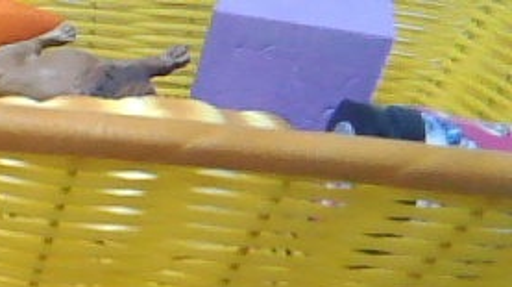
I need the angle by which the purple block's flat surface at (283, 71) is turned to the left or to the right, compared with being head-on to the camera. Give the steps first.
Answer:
Normal (right, down, forward): [-0.06, 0.20, -0.98]
Result: Left by 2°
